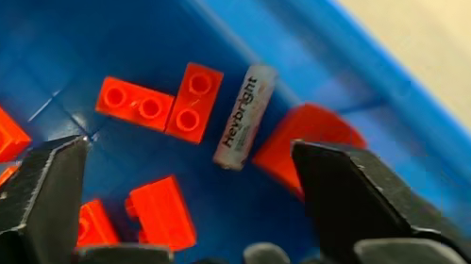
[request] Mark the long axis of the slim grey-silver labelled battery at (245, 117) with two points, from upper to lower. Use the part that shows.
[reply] (265, 64) and (225, 168)
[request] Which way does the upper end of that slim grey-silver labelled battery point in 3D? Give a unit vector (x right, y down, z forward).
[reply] x=0.35, y=-0.93, z=0.11
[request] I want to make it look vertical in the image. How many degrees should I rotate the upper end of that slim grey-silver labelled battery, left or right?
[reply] Turn it 21 degrees left
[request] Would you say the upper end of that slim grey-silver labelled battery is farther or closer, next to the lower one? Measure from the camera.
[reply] Farther
